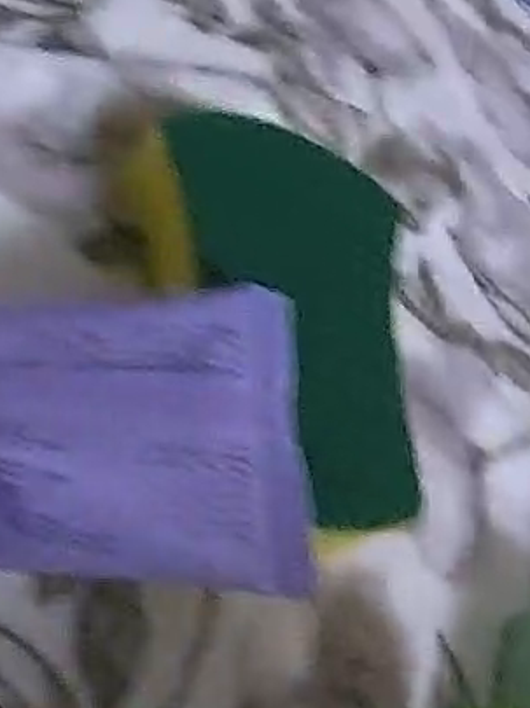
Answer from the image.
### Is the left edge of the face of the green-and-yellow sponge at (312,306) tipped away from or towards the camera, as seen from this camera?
Towards.

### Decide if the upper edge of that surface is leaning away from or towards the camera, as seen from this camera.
Away.

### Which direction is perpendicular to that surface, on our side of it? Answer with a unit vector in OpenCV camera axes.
x=0.55, y=-0.37, z=-0.75

